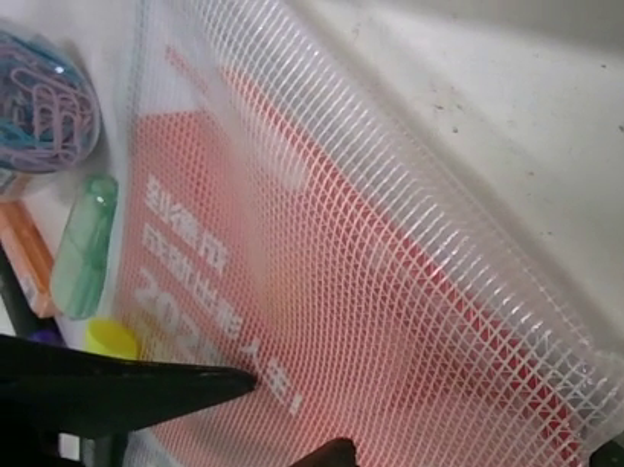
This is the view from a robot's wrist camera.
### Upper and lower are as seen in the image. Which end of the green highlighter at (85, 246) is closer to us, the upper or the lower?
upper

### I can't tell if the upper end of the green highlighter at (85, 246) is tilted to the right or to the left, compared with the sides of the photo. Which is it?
right

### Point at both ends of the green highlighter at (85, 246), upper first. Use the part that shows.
(103, 173) and (69, 318)

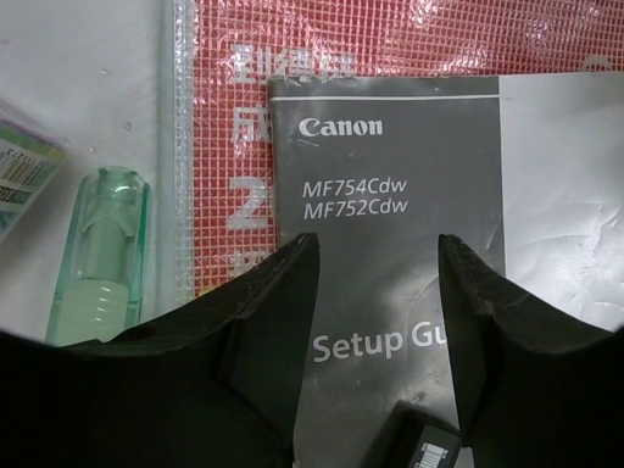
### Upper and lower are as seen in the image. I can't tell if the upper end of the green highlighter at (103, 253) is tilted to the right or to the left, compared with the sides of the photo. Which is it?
right

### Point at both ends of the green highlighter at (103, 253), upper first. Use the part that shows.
(117, 167) and (89, 345)

